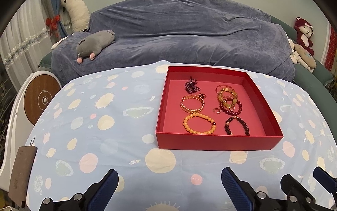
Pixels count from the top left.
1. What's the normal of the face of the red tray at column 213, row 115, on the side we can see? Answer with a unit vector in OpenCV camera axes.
x=-0.06, y=-0.74, z=-0.67
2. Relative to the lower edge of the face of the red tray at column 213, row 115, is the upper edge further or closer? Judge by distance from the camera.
Further.
